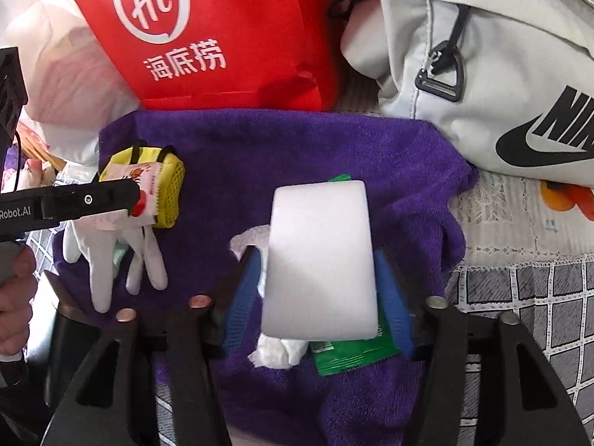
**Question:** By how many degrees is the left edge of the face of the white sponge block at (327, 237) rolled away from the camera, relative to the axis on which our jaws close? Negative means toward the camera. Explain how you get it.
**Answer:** Normal (right, down, forward): (-0.10, -0.57, -0.82)
Line between the fingertips: (1.00, 0.01, -0.08)
Result: 2

